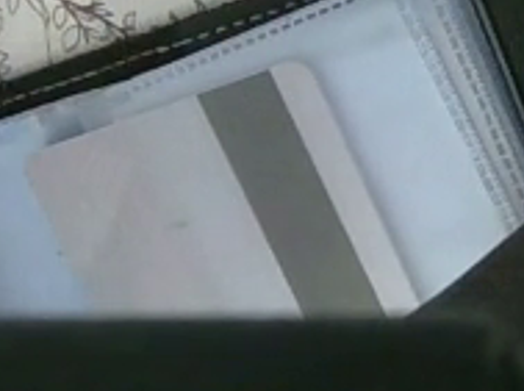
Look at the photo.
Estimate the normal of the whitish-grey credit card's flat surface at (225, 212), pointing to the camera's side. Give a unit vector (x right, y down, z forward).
x=-0.60, y=0.36, z=-0.71
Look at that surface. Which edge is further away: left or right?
Left.
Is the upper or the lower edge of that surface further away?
Lower.
